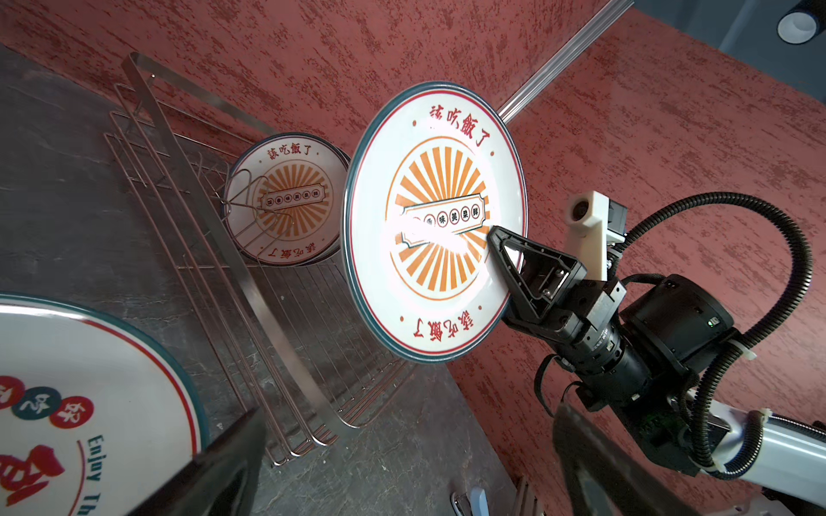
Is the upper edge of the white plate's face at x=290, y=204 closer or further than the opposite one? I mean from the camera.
Further
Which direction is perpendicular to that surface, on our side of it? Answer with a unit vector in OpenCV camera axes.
x=0.02, y=-0.22, z=-0.97
